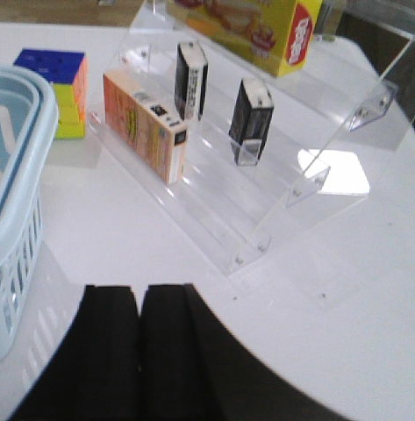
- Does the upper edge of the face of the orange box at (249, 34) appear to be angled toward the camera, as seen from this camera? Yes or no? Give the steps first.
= Normal (right, down, forward): x=-0.76, y=0.43, z=-0.49
Result: yes
